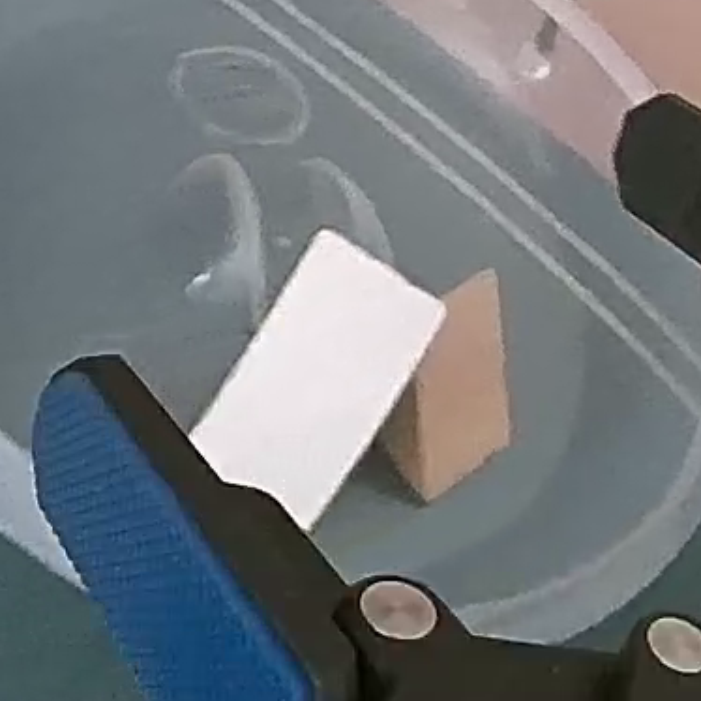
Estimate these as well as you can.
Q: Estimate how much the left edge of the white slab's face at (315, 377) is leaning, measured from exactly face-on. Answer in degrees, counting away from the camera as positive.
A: -2
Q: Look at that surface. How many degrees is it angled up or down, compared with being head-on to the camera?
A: down by 2 deg
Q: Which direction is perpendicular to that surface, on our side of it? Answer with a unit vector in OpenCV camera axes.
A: x=0.06, y=0.02, z=-1.00
